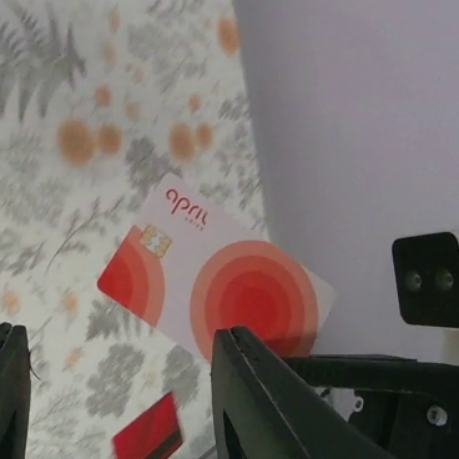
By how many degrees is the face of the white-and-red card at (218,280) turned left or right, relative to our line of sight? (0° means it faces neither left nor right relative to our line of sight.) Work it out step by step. Normal (right, down, forward): x=0.40, y=-0.11, z=-0.91
Result: 23° right.
